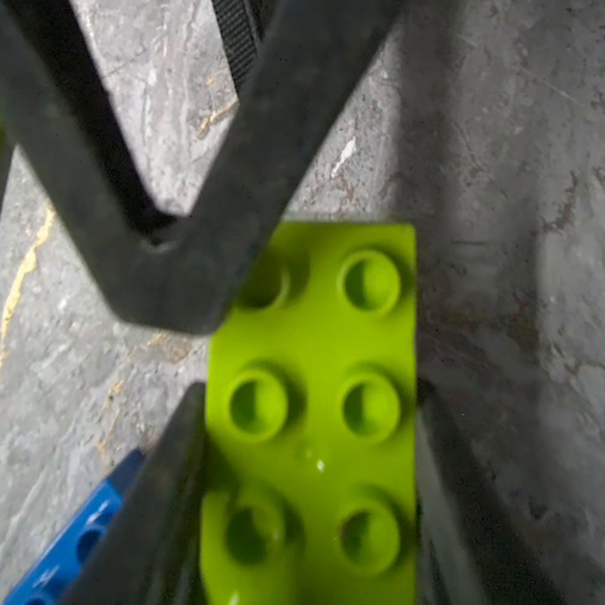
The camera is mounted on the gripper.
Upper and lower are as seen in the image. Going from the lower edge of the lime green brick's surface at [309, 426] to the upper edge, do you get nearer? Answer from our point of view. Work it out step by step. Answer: Normal (right, down, forward): (-0.03, 0.19, -0.98)
Result: Yes.
